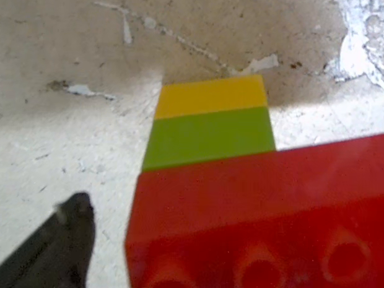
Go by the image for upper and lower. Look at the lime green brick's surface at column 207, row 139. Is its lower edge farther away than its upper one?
no
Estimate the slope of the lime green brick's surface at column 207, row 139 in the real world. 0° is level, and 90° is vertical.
90°
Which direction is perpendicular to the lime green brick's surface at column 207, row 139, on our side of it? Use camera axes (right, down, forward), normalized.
x=-0.12, y=-0.84, z=-0.53
